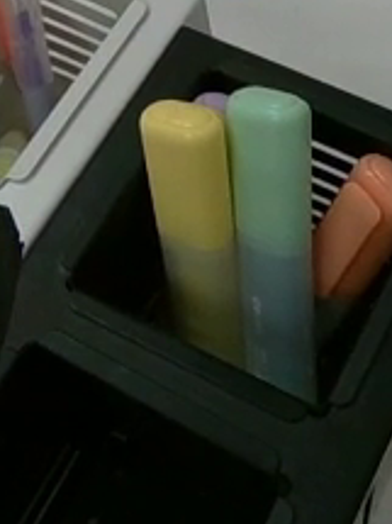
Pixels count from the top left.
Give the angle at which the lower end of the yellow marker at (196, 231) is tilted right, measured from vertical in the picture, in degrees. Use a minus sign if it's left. 7
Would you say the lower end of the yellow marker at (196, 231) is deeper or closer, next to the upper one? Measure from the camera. Deeper
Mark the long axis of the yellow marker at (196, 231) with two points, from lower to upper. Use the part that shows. (213, 369) and (179, 98)
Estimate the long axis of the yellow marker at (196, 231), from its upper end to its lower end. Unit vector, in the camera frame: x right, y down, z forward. [0.10, 0.74, 0.67]
